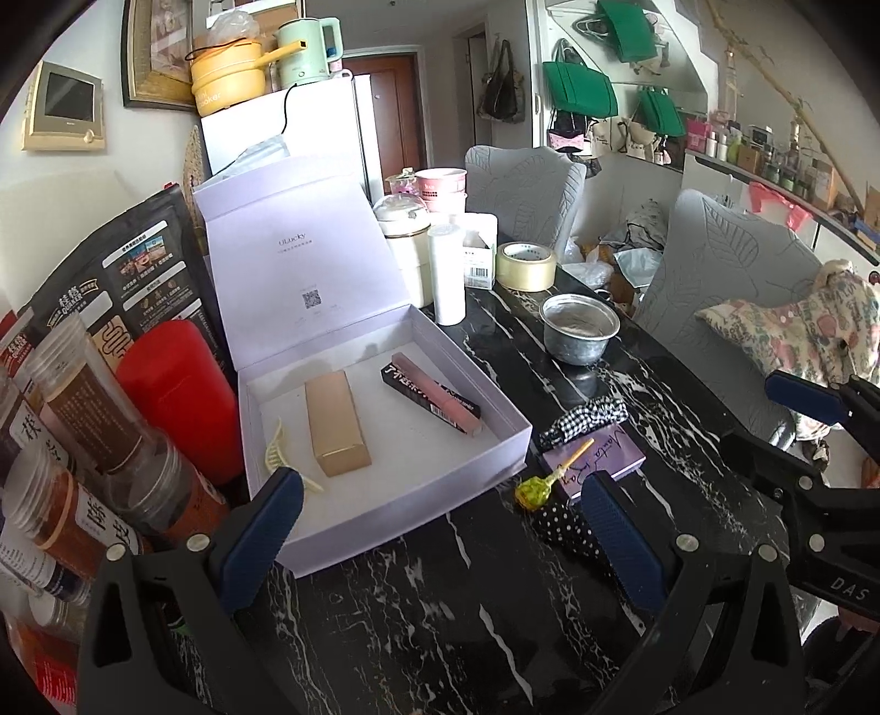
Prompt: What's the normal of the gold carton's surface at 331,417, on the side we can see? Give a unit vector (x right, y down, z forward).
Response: x=-0.03, y=-0.76, z=-0.65

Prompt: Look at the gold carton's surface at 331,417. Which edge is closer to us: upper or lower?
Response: Lower.

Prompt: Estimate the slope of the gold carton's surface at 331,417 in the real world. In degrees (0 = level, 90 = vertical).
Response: 2°.

